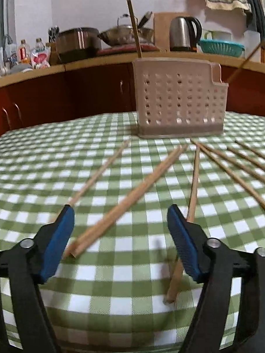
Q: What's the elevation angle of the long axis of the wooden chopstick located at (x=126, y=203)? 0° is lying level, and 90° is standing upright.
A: 1°
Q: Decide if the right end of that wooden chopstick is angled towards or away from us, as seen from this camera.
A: away
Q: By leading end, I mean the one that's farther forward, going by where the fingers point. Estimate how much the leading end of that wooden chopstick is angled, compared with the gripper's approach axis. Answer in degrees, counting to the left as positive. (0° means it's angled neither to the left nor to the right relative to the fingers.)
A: -40
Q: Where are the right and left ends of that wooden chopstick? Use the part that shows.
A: (x=185, y=144) and (x=64, y=258)
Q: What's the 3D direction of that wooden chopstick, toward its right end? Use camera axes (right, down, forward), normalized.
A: x=0.58, y=-0.48, z=0.66
